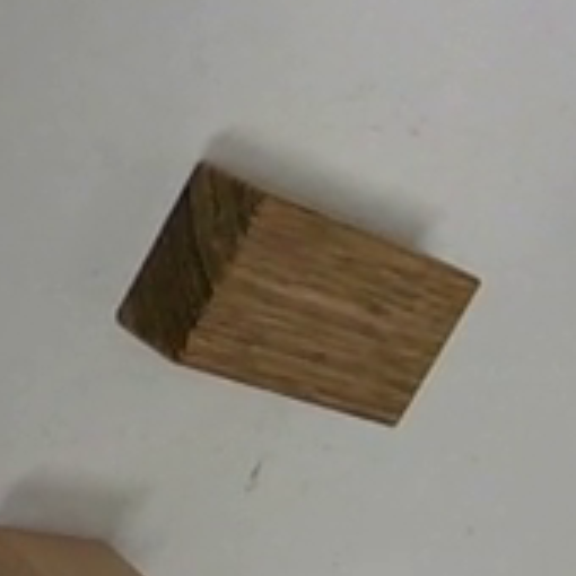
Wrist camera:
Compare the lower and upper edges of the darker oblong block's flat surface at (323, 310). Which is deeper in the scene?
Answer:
Lower
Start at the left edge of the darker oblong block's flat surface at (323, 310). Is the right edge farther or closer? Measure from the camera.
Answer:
Farther
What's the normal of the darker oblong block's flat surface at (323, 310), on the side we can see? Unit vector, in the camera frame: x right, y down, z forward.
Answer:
x=0.69, y=0.40, z=-0.61
